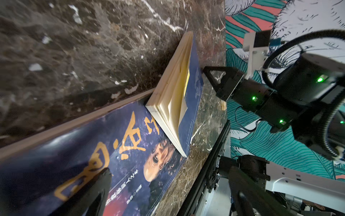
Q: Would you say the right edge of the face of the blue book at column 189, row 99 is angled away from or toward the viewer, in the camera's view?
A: Away
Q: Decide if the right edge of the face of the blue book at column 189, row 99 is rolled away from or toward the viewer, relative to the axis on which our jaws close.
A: Away
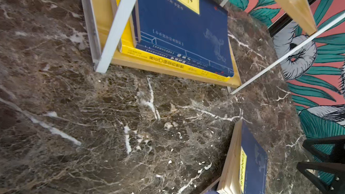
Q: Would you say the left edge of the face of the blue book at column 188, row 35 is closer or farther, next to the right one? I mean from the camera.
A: Closer
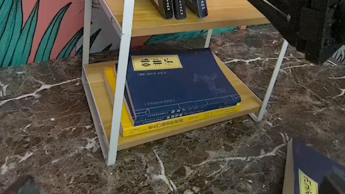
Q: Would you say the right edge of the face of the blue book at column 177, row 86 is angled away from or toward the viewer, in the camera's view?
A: Away
